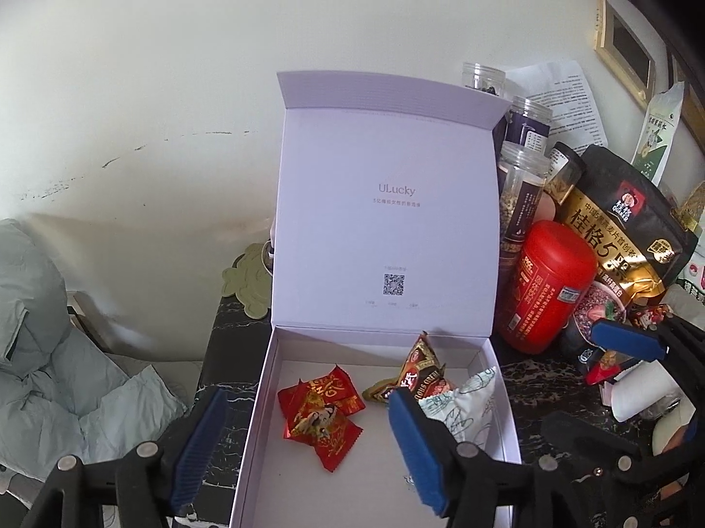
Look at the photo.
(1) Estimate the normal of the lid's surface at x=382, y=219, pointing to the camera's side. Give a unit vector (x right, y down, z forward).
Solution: [0.05, -0.03, -1.00]
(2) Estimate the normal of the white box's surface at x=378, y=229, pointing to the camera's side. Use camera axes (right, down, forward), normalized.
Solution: [0.05, -0.03, -1.00]
